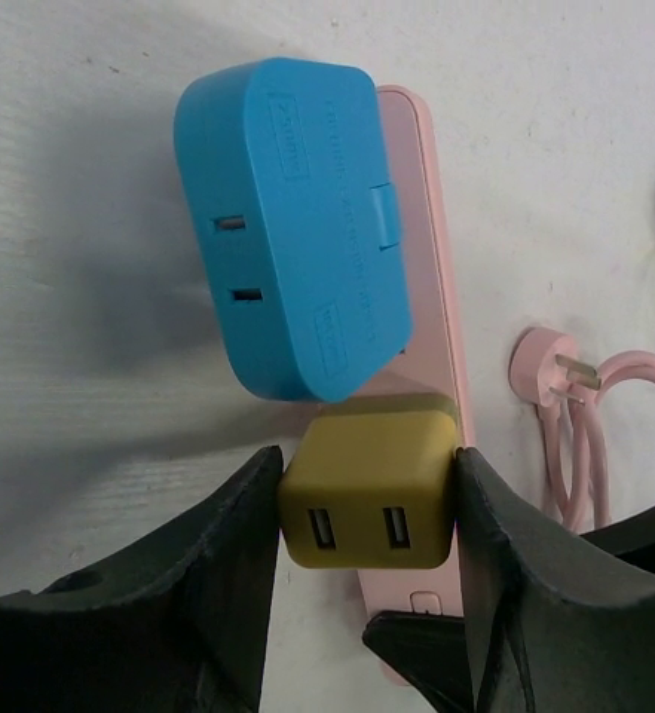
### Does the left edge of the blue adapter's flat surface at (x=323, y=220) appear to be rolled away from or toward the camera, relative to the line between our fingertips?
toward

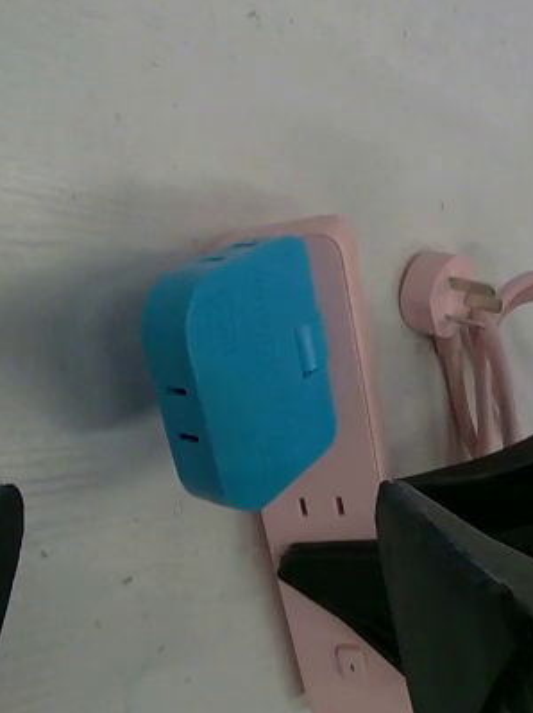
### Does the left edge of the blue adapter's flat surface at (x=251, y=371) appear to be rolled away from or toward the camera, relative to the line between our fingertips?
toward

